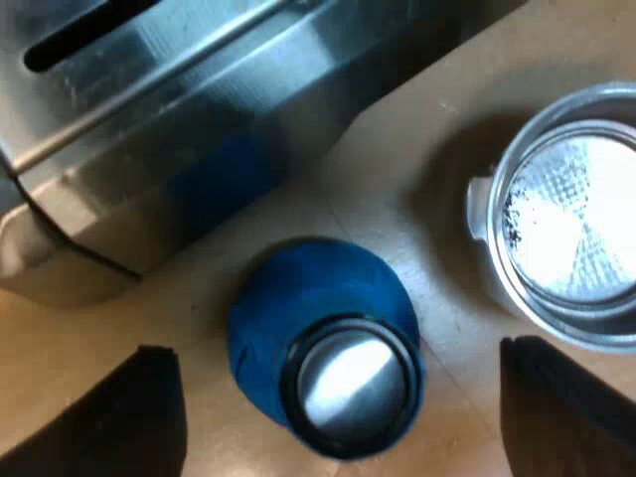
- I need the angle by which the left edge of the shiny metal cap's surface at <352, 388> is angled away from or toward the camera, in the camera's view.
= Toward the camera by 8°
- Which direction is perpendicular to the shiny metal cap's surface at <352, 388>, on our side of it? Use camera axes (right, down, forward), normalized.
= x=0.08, y=-0.04, z=-1.00
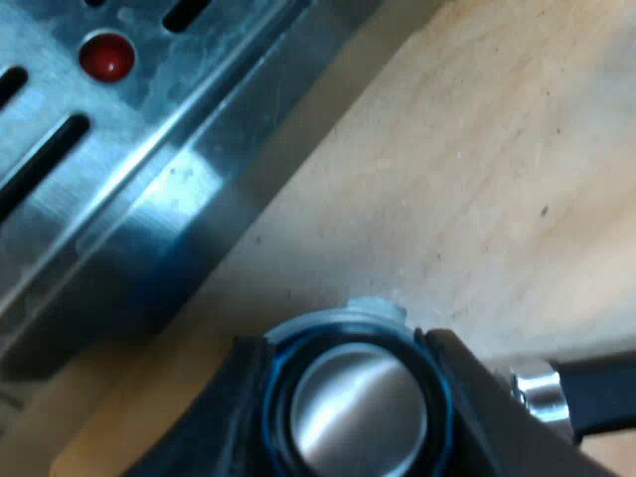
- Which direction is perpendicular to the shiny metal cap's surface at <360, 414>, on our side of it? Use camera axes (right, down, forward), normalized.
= x=-0.02, y=-0.55, z=-0.84
